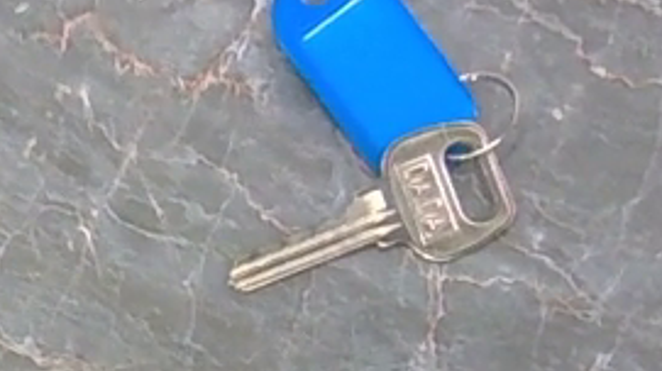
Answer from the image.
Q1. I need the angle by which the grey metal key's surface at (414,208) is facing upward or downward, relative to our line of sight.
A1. 18 deg up.

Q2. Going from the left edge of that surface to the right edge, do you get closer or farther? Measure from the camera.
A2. Farther.

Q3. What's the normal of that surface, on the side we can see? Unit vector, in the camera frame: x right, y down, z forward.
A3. [0.15, -0.33, -0.93]

